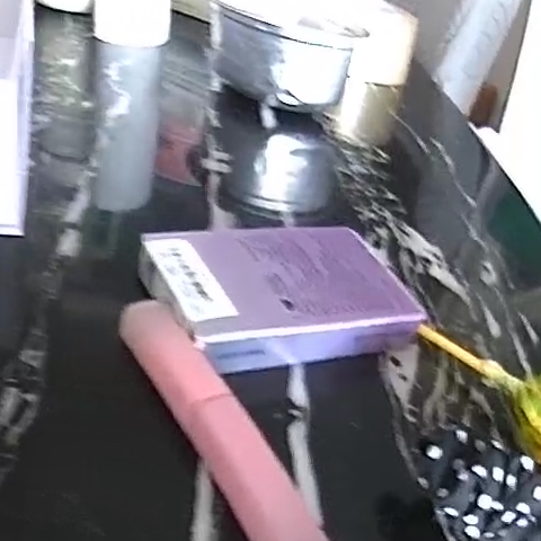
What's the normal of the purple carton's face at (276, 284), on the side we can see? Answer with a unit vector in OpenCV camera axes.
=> [0.28, -0.78, -0.56]
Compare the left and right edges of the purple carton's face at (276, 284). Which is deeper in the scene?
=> The right edge.
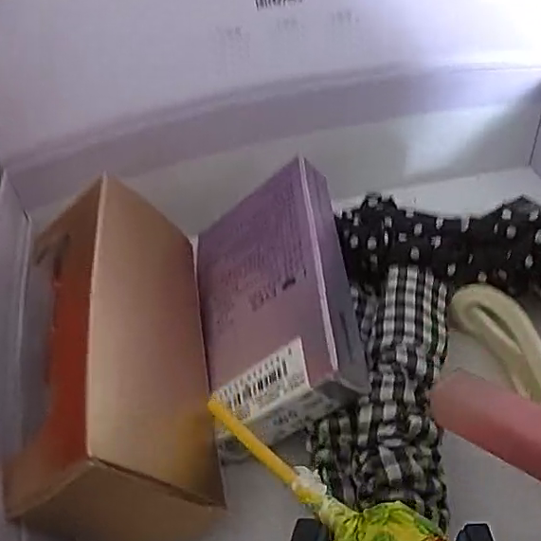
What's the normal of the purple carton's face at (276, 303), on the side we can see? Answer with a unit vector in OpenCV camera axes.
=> [-0.65, -0.51, -0.57]
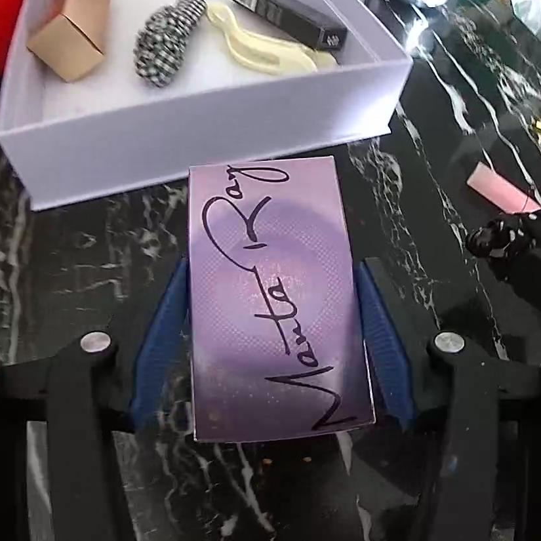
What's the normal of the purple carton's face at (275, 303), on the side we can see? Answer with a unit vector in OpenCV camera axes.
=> [0.04, -0.26, -0.97]
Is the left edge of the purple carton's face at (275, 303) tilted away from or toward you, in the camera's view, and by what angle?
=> 3° toward me.
